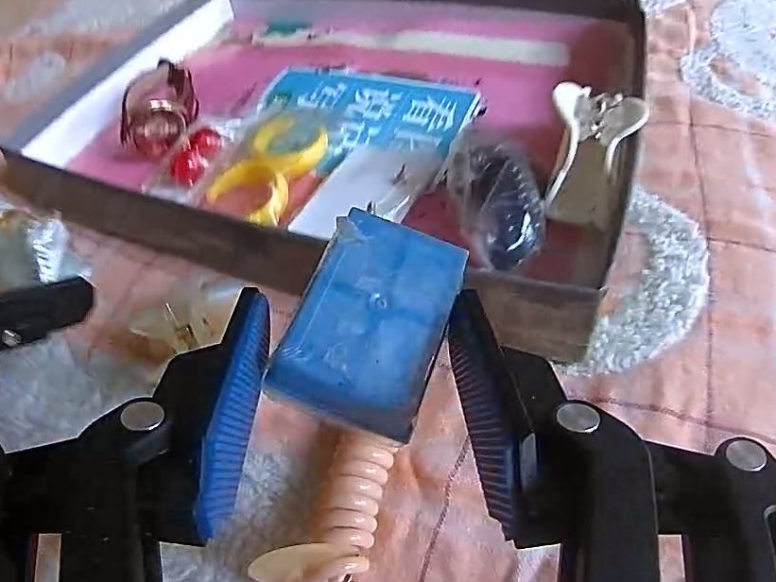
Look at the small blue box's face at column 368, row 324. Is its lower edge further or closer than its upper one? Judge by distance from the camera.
closer
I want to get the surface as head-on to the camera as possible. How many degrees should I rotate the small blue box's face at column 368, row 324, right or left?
turn it left by 5 degrees
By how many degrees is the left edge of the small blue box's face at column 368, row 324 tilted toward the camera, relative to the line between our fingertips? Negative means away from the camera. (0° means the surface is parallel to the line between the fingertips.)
3
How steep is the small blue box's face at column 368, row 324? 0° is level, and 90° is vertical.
21 degrees
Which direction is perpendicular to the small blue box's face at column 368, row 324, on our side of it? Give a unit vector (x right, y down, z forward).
(0.10, -0.38, -0.92)
